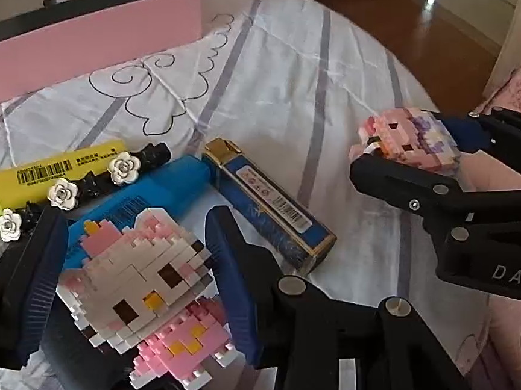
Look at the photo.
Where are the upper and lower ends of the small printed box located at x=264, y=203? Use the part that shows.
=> x=207, y=144 and x=319, y=263
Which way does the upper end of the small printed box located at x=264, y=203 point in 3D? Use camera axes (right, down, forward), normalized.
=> x=-0.64, y=-0.66, z=0.38
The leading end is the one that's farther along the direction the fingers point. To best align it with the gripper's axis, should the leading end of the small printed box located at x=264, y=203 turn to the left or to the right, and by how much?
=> turn it 29 degrees right
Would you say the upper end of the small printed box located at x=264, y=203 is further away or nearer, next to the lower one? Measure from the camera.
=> further away
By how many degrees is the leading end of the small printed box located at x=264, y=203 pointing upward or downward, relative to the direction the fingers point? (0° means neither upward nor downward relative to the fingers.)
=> 23 degrees up
